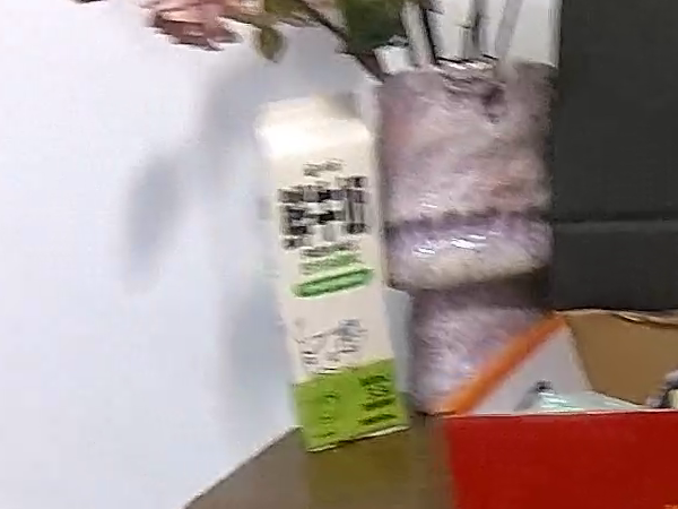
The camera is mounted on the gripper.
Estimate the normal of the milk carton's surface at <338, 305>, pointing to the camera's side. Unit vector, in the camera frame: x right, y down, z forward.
x=0.16, y=0.02, z=-0.99
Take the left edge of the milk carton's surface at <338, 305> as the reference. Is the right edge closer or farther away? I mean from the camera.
Farther away.
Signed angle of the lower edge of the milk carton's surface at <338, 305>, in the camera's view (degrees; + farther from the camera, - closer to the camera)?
4
